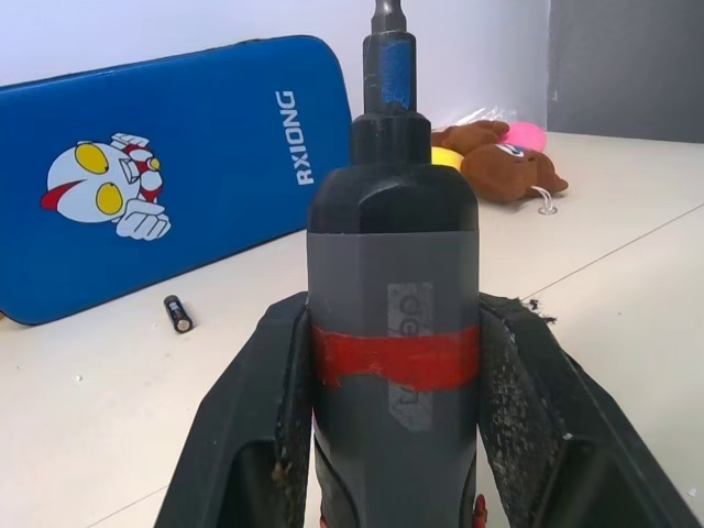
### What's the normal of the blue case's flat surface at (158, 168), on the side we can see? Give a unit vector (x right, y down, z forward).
[0.51, 0.32, -0.80]

